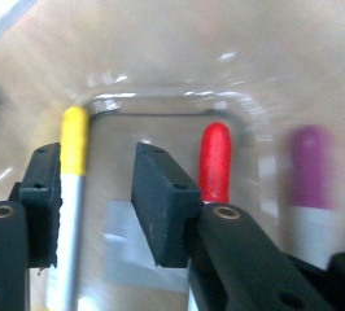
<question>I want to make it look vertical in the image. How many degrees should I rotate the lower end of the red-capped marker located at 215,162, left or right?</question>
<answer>Turn it 1 deg right</answer>
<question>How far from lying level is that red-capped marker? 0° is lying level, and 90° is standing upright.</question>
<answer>2 deg</answer>
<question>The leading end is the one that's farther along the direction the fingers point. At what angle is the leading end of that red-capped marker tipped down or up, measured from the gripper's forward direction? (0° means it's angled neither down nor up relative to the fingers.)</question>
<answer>60 deg up</answer>
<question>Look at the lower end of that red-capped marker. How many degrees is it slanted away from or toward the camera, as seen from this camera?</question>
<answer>13 deg toward</answer>
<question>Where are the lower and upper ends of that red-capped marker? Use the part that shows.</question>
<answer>214,203 and 216,122</answer>
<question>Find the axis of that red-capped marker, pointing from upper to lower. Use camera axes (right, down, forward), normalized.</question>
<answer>[-0.05, 0.97, -0.24]</answer>
